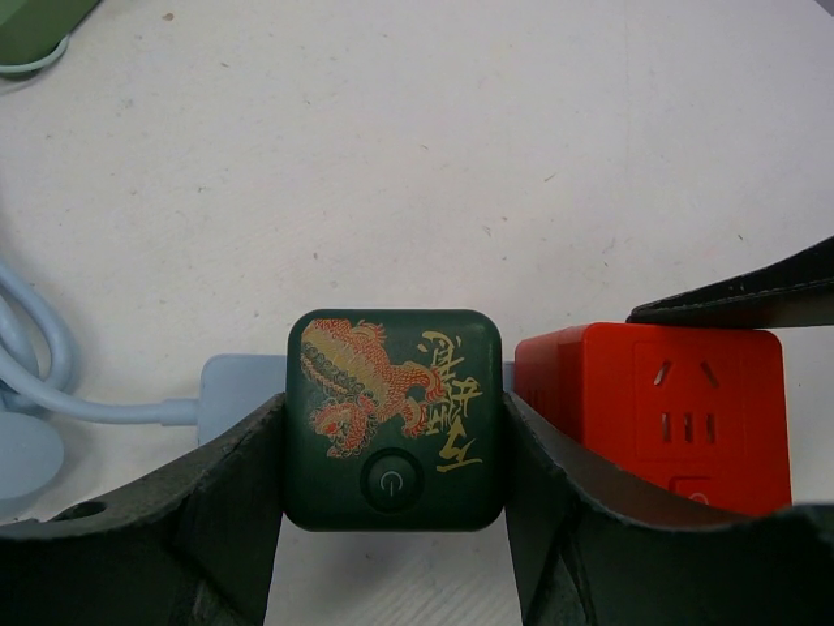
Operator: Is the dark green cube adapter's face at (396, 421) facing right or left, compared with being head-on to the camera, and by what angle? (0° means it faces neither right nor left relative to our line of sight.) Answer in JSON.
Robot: {"direction": "left", "degrees": 2}
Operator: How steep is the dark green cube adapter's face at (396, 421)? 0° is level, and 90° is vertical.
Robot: 14°
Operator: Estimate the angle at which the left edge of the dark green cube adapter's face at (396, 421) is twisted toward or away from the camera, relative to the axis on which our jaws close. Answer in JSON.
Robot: {"direction": "none", "degrees": 0}
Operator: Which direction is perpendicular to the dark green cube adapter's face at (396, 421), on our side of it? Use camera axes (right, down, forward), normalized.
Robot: x=0.00, y=-0.24, z=-0.97
